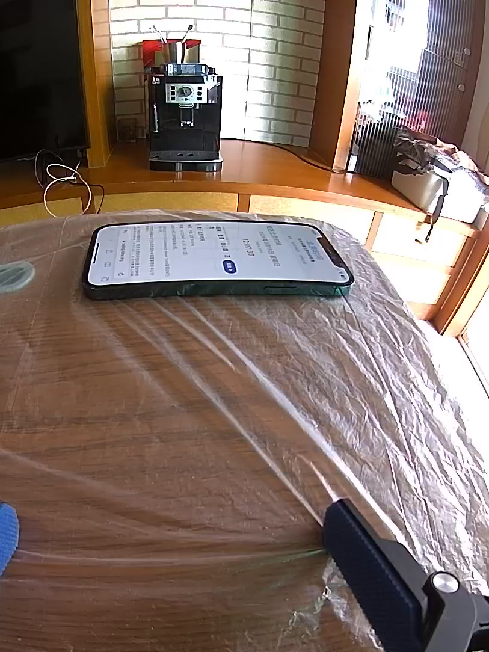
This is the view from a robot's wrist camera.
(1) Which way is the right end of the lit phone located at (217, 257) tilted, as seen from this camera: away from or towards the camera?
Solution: Away from the camera
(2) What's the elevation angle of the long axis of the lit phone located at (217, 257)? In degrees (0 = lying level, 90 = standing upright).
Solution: 1 deg
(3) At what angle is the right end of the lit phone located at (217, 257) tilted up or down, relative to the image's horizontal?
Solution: 2 deg up
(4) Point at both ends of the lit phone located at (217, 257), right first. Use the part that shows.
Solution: (354, 259) and (80, 268)
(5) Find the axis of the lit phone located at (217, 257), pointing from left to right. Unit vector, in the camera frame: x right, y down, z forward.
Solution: x=0.96, y=-0.06, z=0.26
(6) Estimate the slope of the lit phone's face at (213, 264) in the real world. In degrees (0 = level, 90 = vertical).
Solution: 1 deg
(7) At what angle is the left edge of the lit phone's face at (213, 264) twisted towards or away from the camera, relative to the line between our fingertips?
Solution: 0 deg
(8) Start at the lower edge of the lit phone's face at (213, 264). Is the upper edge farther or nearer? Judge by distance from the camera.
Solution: Farther
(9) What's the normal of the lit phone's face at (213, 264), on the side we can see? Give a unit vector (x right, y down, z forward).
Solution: x=0.14, y=-0.72, z=-0.67
